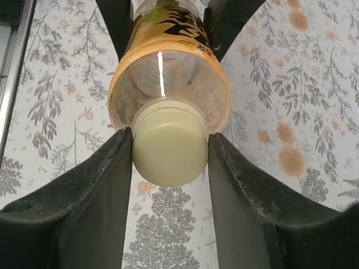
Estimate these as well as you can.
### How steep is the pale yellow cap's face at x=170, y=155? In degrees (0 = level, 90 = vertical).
47°

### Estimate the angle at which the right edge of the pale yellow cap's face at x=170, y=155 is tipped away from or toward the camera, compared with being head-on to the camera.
1° away from the camera

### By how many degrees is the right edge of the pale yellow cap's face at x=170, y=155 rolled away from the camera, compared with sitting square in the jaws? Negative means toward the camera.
2

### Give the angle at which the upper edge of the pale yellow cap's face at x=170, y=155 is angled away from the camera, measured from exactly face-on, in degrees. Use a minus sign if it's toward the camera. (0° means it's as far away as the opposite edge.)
-29

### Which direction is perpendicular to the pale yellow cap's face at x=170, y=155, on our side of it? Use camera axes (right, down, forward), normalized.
x=0.04, y=0.44, z=-0.90

